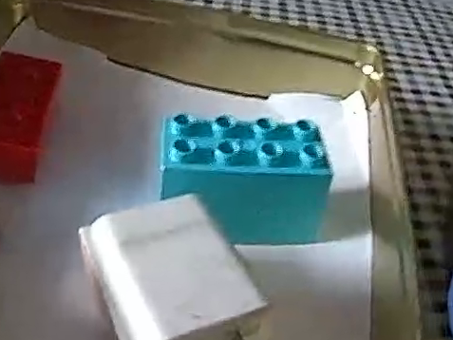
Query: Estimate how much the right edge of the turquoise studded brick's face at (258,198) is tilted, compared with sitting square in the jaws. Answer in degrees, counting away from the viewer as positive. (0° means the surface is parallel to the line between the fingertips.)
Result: 0
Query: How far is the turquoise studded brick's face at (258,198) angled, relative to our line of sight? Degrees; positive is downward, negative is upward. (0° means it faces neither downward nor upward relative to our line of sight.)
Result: 43
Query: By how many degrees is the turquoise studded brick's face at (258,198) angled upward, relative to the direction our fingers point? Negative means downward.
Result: -17
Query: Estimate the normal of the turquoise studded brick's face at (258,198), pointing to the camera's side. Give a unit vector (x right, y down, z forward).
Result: (0.04, 0.64, -0.77)
